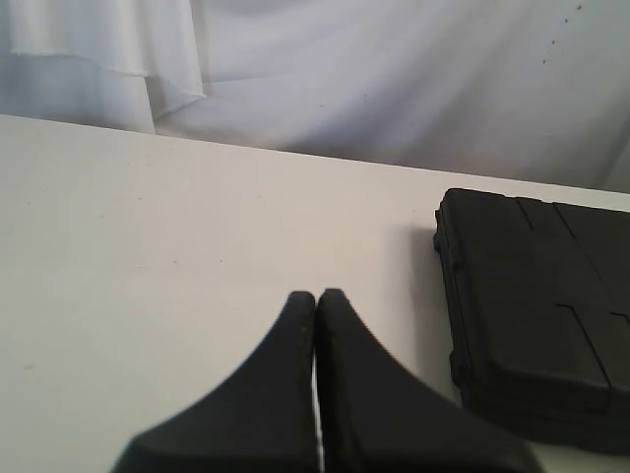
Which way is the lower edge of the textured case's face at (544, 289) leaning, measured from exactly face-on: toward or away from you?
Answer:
toward me
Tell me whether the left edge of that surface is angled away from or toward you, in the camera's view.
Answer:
toward me
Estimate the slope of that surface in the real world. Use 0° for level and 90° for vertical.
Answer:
1 degree
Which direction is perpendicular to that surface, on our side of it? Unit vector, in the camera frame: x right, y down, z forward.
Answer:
[0.08, -0.84, -0.53]
